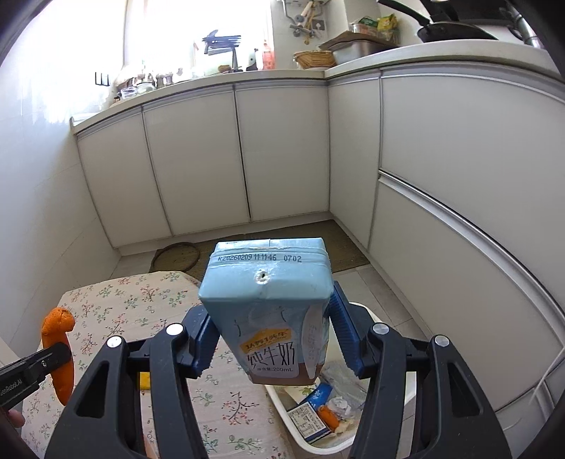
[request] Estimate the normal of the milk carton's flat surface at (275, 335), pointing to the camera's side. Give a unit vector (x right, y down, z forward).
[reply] [0.04, 0.54, -0.84]
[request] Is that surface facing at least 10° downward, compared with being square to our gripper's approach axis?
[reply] yes
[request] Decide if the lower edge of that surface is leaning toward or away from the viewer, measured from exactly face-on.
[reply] away
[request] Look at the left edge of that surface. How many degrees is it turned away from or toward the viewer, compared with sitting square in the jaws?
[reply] toward by 1°
